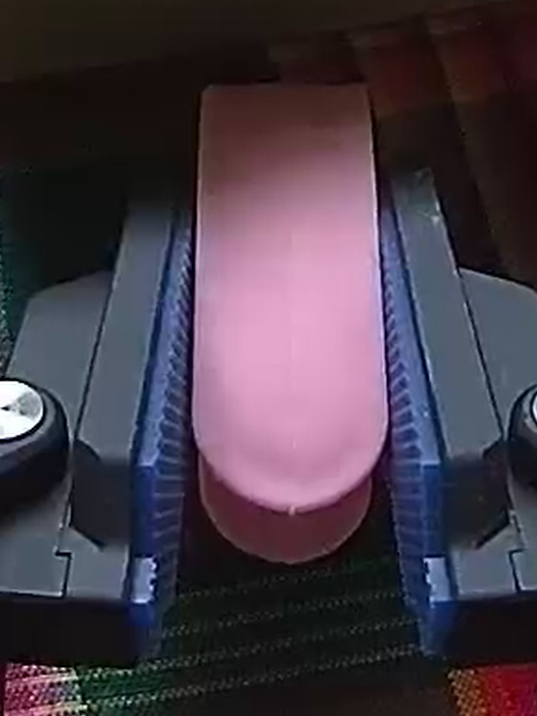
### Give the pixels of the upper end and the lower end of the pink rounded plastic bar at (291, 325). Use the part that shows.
(296, 84) and (286, 564)

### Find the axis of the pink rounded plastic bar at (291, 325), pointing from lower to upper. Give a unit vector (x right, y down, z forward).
x=0.03, y=-0.92, z=0.38

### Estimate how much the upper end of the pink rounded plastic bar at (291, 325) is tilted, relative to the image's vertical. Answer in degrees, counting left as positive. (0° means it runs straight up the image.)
-1

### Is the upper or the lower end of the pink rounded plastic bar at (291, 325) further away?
upper

